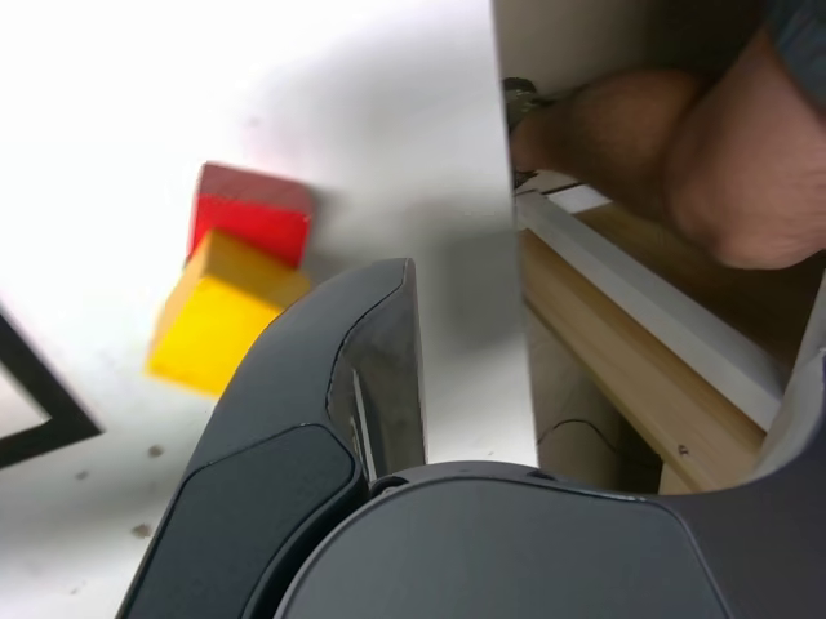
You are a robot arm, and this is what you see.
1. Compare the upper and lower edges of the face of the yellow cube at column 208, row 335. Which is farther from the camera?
Lower.
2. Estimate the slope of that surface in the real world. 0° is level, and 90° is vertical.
2 degrees.
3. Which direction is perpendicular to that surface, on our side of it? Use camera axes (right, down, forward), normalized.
(0.25, 0.48, -0.84)
